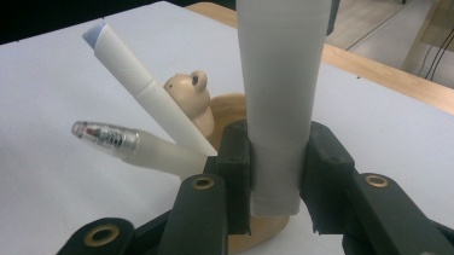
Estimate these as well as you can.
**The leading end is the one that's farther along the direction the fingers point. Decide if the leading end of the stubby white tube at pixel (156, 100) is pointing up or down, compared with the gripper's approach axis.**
down

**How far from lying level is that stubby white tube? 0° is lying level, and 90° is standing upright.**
58°

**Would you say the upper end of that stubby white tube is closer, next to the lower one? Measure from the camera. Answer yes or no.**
yes

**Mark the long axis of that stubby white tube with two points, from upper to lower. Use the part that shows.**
(92, 28) and (208, 159)

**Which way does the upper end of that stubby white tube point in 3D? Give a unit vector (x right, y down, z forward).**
x=-0.53, y=-0.71, z=-0.46

